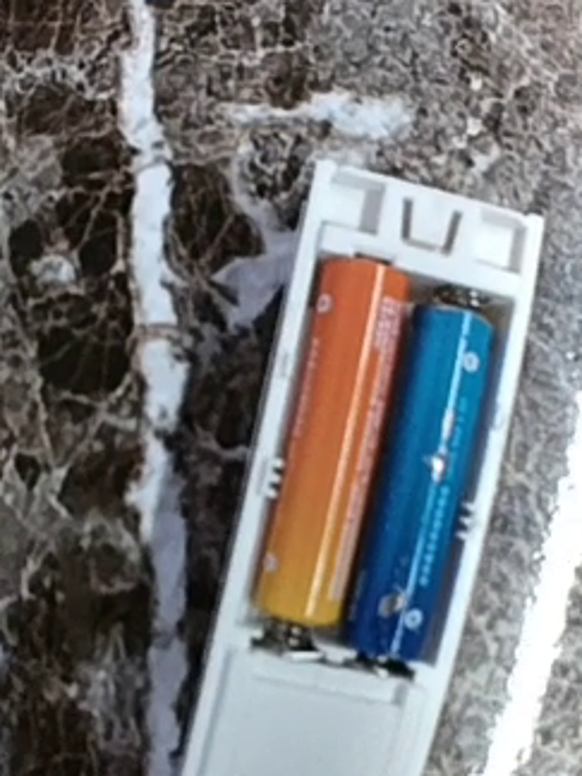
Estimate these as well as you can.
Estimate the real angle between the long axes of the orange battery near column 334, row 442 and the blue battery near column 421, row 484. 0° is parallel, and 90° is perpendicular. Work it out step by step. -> Ends: lower column 295, row 624; upper column 369, row 260
Axis, upper to lower (right, down, forward): [-0.20, 0.98, -0.09]
Other ends: upper column 455, row 308; lower column 380, row 658
Other axis, lower to upper: [0.21, -0.97, 0.10]
Result: 1 degree
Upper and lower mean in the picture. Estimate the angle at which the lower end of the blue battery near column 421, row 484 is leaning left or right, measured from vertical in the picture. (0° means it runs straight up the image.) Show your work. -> Ends: lower column 380, row 658; upper column 455, row 308
Result: 12 degrees left
